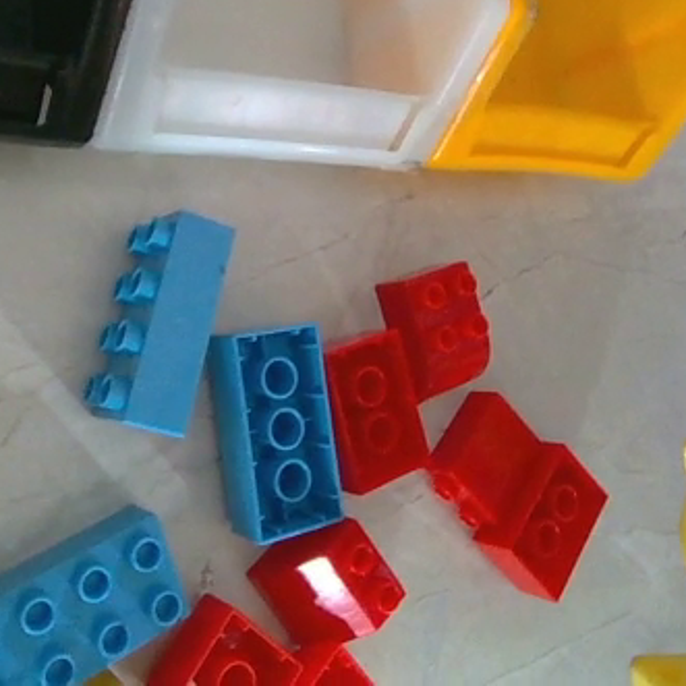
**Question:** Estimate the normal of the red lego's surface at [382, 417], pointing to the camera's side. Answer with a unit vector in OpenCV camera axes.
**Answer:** [0.47, -0.05, -0.88]

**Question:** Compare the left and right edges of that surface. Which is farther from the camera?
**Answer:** Right

